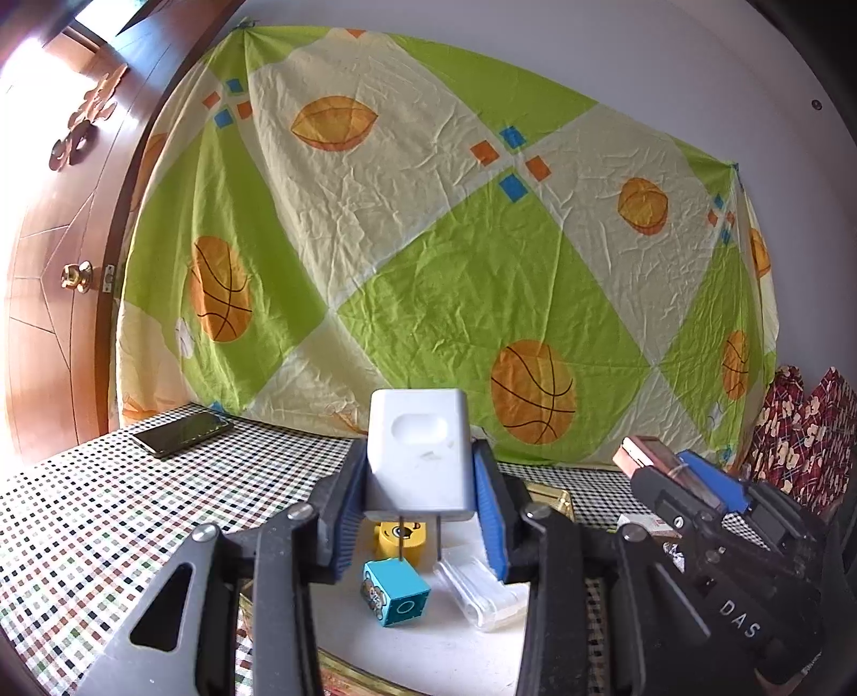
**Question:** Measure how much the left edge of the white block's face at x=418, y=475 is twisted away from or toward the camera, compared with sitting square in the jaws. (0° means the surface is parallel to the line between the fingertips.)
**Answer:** 6 degrees away

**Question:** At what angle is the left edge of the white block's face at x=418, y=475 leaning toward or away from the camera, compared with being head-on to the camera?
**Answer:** 5 degrees away

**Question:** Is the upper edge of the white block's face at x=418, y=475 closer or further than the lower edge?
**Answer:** further

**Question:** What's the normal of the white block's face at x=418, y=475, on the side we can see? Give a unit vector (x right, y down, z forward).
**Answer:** [-0.07, -0.50, -0.86]

